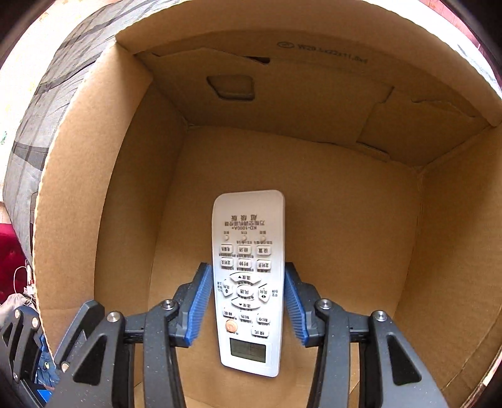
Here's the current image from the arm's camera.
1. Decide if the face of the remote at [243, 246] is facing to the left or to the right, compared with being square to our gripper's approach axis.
Left.
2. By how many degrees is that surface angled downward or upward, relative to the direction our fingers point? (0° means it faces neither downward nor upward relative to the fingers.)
20 degrees up.
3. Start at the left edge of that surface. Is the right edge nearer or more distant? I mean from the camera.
Nearer.
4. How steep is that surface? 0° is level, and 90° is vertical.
10 degrees.
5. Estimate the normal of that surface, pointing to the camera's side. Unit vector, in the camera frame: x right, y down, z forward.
(-0.35, -0.15, -0.92)
